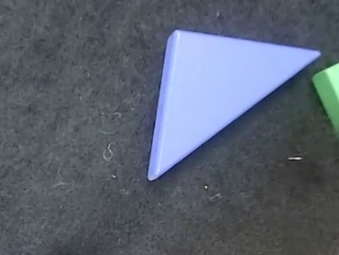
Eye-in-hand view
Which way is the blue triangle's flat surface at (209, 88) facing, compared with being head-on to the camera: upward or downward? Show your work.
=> Normal (right, down, forward): x=0.29, y=-0.15, z=-0.95
Result: Up
